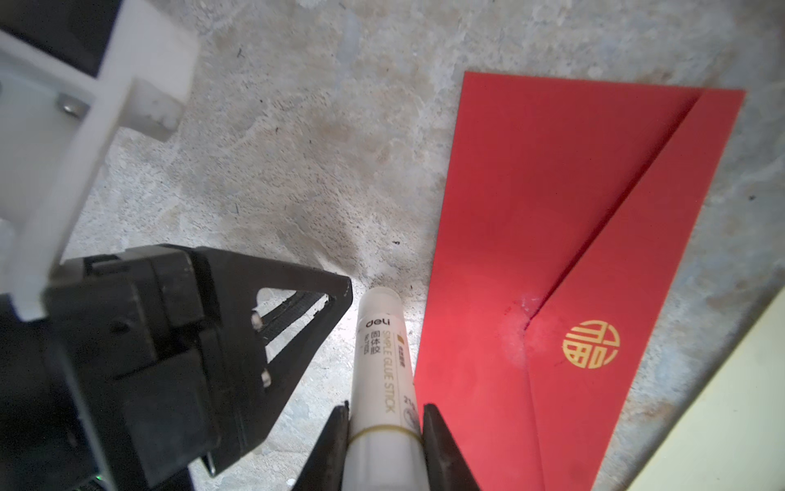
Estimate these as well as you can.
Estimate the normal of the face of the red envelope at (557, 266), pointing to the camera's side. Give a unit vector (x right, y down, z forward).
[-0.16, 0.17, -0.97]

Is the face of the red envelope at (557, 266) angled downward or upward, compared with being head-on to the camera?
Down.

